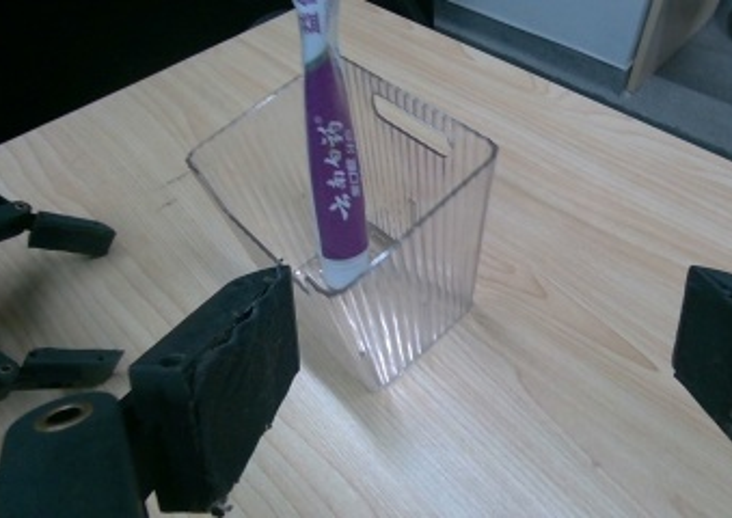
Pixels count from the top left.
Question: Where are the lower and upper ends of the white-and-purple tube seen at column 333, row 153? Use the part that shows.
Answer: column 350, row 286 and column 313, row 0

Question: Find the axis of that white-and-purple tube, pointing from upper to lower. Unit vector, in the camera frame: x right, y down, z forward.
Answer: [0.08, 0.78, 0.62]

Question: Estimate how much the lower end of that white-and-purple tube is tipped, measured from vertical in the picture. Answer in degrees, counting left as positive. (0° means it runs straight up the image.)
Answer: -7

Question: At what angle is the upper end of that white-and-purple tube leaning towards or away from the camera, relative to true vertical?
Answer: 13 degrees away

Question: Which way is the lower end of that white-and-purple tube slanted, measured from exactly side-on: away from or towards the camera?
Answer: Away

